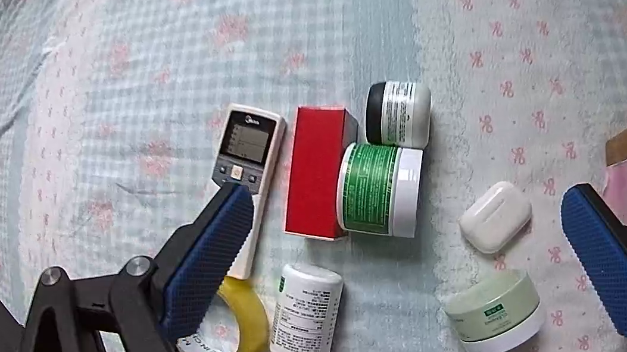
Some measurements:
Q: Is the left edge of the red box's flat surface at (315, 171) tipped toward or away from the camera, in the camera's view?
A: Away.
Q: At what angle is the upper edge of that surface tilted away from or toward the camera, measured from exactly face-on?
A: Away by 7°.
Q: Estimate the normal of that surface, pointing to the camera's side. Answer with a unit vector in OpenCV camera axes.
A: [-0.32, -0.10, -0.94]
